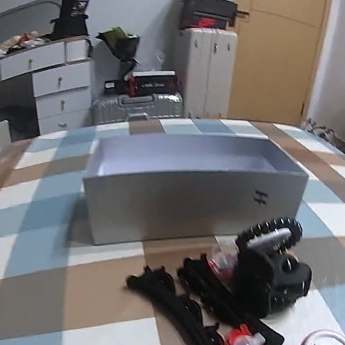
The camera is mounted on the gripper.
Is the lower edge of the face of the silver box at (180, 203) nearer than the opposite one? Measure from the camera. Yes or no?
No
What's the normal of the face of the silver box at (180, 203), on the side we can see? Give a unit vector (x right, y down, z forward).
(0.09, 0.41, -0.91)
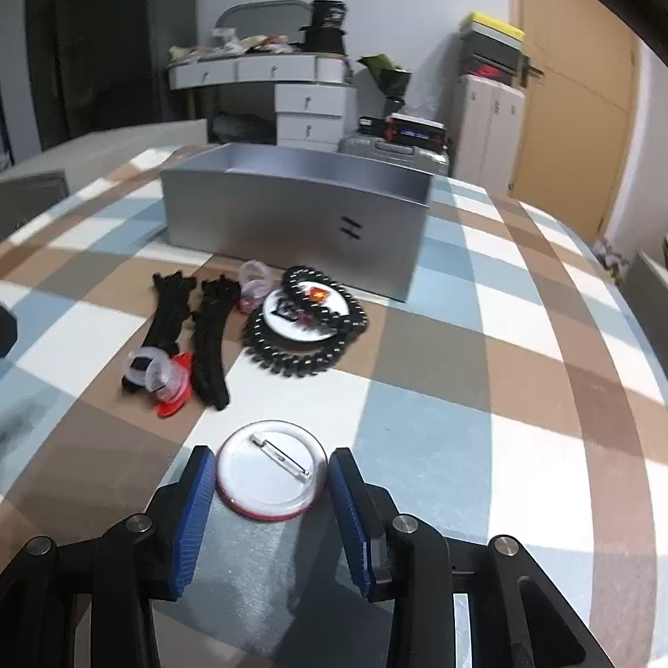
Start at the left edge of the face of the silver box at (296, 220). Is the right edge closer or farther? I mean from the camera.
Closer
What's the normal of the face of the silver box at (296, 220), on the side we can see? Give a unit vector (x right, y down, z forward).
(-0.31, 0.59, -0.75)
